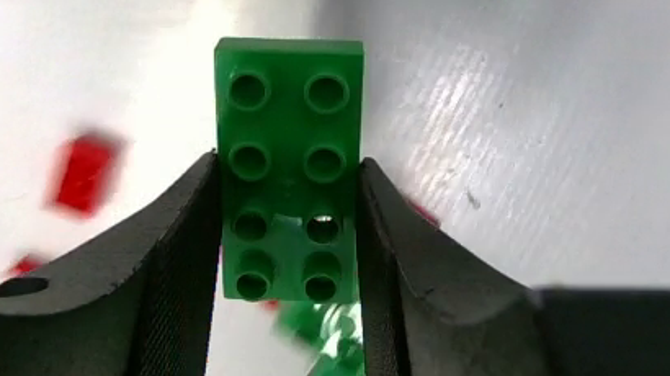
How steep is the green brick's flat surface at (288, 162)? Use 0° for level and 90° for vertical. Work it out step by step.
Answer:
Normal (right, down, forward): [0.01, 0.45, -0.89]
Up: [-0.04, 0.40, -0.91]
Result: 4 deg.
